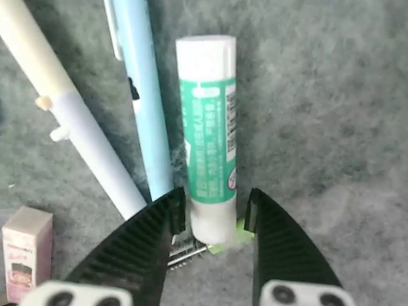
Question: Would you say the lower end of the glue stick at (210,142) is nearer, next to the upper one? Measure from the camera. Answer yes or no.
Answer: No

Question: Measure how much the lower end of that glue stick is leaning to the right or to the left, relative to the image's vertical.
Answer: To the right by 2 degrees

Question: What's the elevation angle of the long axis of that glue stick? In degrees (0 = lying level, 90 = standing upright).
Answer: 1 degree

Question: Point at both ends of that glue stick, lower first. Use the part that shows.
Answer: (214,246) and (206,35)

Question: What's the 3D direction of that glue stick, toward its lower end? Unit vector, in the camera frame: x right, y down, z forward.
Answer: (0.05, 0.88, 0.47)

